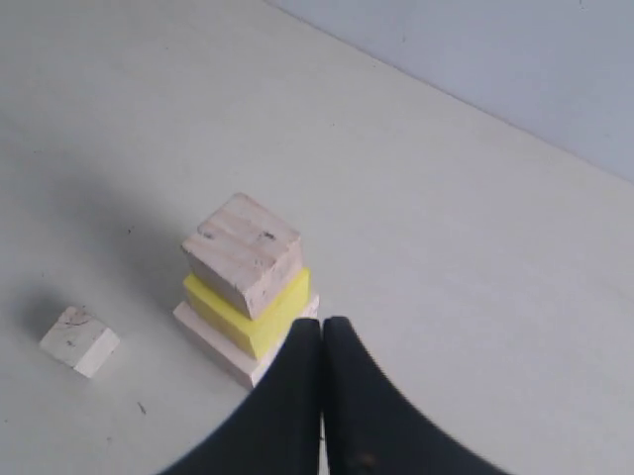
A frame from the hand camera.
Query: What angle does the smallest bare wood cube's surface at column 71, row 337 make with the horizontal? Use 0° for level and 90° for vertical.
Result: 1 degree
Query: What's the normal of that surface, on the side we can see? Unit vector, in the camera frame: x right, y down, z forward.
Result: (0.01, -0.48, -0.88)
